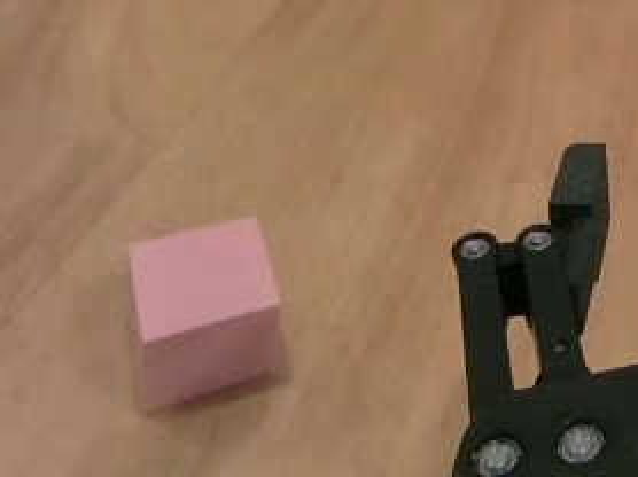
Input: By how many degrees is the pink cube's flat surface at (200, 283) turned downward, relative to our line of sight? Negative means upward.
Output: -38
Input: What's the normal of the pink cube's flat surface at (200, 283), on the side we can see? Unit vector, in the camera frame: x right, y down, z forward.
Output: x=0.05, y=-0.64, z=-0.76
